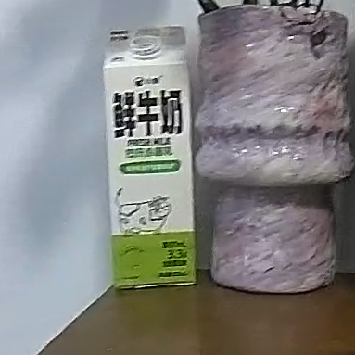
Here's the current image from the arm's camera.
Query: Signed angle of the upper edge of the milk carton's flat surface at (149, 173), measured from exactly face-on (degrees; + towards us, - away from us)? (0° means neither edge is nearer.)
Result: 4
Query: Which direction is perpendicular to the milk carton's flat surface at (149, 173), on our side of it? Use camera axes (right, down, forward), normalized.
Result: (0.01, 0.08, -1.00)
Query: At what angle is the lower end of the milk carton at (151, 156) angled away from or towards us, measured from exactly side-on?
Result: Away by 2 degrees.
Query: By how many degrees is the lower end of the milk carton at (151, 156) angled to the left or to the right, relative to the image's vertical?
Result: 0 degrees.
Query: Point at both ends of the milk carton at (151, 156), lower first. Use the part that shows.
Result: (153, 286) and (152, 27)
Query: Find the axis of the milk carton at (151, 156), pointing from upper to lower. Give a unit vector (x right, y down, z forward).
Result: (0.01, 1.00, 0.07)
